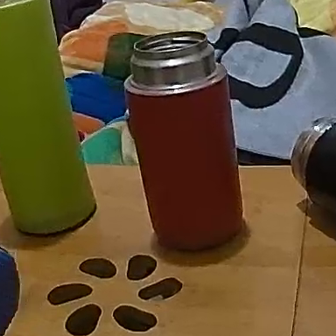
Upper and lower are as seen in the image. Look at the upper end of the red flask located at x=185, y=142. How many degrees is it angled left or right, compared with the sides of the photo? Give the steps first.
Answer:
Ends: upper x=169, y=33; lower x=202, y=251
Result: 9° left
